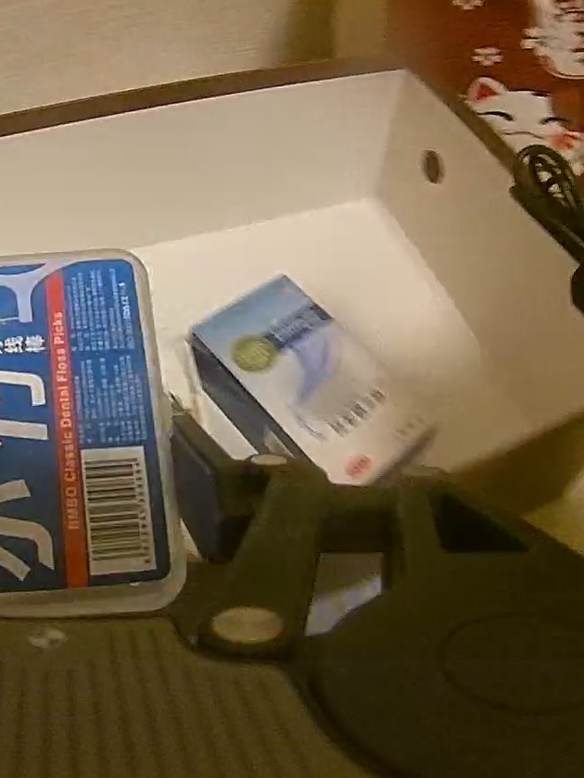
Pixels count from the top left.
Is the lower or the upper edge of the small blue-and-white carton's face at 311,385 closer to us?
the lower edge

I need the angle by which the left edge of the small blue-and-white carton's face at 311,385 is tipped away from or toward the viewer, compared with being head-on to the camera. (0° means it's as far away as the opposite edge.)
toward the viewer by 12°

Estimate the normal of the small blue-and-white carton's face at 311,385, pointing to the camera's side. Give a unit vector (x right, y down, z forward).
[0.16, -0.55, -0.82]

